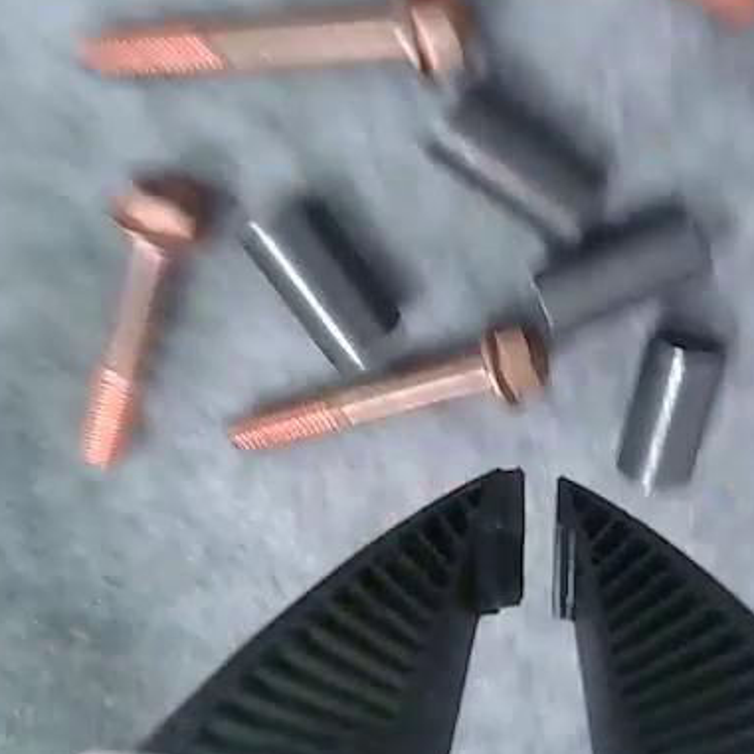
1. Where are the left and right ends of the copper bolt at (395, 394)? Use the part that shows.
(231, 440) and (545, 352)
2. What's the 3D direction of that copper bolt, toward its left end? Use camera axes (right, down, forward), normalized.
[-0.86, 0.25, 0.45]
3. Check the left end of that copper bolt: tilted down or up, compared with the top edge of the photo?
down
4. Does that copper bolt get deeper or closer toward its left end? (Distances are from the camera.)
deeper
